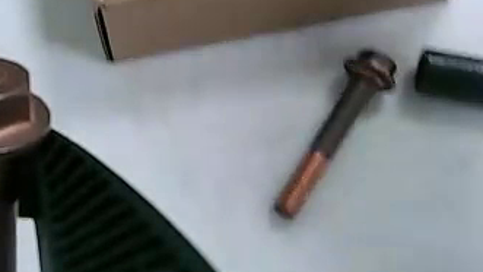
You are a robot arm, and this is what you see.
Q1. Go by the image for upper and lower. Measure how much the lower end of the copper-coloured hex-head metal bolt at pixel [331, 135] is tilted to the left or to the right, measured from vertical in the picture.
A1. To the left by 31°.

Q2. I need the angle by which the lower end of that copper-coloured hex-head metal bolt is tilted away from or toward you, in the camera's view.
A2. Toward me by 17°.

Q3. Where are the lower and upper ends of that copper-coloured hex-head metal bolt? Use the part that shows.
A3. [282, 216] and [380, 53]

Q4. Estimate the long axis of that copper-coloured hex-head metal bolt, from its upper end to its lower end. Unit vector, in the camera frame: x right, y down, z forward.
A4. [-0.51, 0.83, -0.23]

